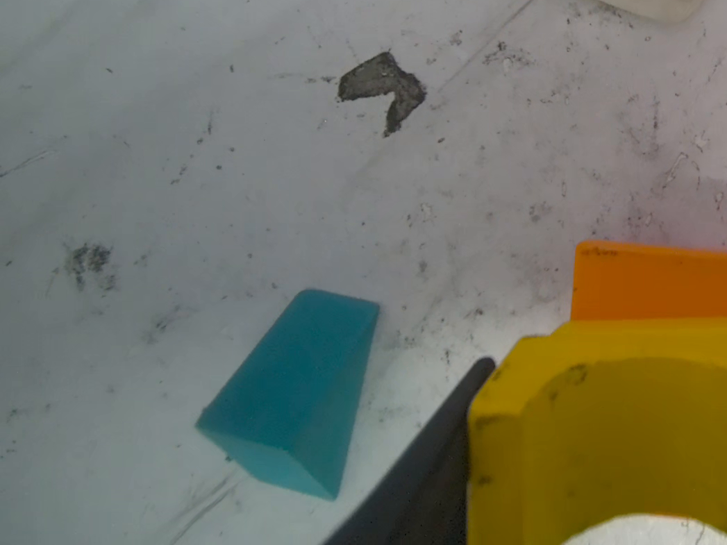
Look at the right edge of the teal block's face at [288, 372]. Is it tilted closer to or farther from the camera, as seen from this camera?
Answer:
Closer to the camera
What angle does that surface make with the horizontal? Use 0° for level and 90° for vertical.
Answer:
44 degrees
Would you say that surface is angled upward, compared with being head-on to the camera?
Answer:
Yes
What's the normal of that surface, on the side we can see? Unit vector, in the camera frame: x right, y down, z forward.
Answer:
x=-0.32, y=-0.59, z=-0.74
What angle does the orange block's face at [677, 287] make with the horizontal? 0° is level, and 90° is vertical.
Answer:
1 degree
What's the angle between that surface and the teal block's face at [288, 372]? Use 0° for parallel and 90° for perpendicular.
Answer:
43 degrees
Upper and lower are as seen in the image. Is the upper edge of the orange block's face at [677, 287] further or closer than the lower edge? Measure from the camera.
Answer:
Closer
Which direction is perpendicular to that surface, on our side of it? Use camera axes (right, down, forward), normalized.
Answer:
x=-0.58, y=0.10, z=-0.81
